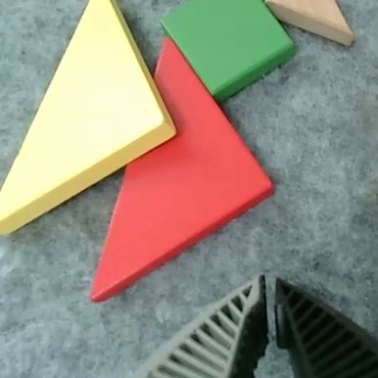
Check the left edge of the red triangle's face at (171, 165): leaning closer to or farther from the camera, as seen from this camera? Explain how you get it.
Normal (right, down, forward): (-0.25, -0.31, -0.92)
Result: farther

